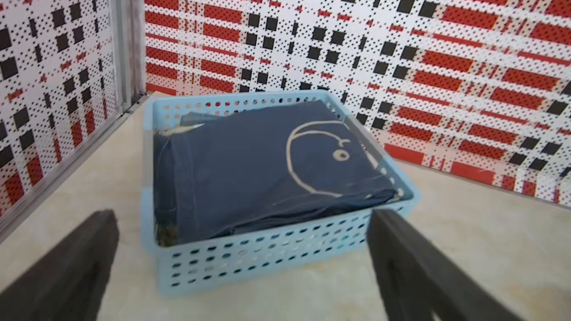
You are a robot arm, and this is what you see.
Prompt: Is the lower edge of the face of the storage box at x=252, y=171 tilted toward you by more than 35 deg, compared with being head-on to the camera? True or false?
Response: True

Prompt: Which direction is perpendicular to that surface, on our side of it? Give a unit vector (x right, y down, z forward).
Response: (0.08, -0.72, -0.69)

